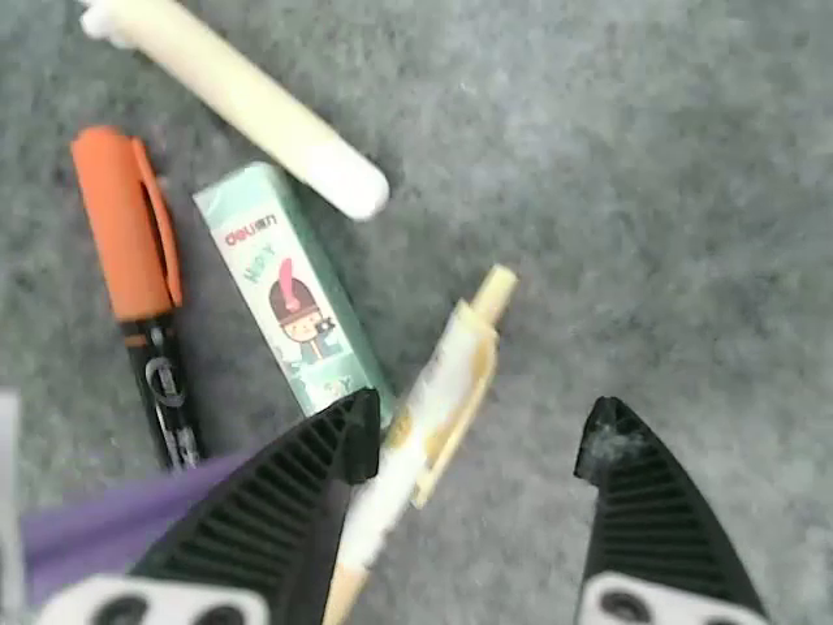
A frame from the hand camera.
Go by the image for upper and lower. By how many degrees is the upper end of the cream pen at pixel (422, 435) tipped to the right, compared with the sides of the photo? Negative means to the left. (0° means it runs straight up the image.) 29
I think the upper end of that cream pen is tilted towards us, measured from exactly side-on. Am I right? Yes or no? Yes
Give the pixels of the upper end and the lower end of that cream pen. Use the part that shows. (512, 271) and (318, 621)
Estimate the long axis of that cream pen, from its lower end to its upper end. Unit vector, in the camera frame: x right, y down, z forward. (0.45, -0.86, -0.23)
